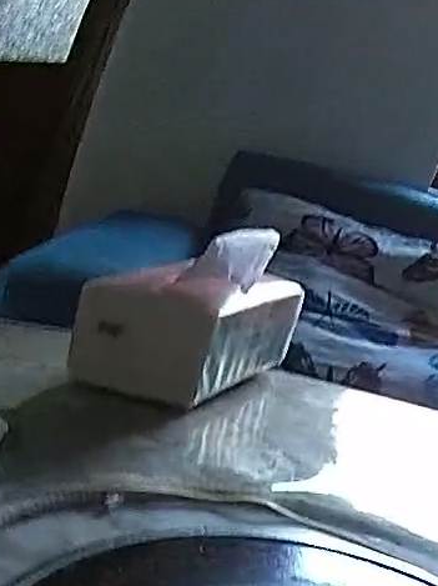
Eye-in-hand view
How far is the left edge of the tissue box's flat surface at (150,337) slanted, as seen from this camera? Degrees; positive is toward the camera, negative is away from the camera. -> -23
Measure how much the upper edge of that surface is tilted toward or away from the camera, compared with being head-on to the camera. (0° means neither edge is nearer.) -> 5° toward
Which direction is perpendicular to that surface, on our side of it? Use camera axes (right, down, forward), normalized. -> x=-0.33, y=0.03, z=-0.94
